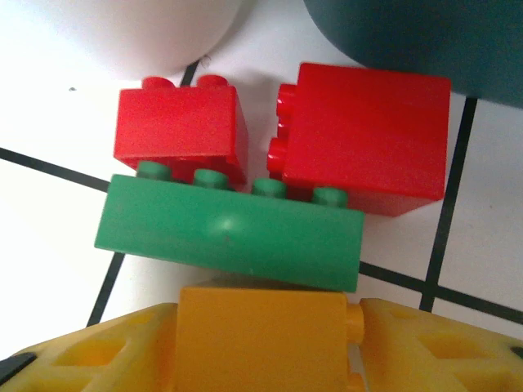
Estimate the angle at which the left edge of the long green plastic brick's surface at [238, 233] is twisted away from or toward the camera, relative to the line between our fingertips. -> 3 degrees away.
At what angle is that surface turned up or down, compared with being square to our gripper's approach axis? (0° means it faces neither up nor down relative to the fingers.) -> 38 degrees up.
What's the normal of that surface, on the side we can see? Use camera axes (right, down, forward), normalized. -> [-0.07, -0.20, -0.98]
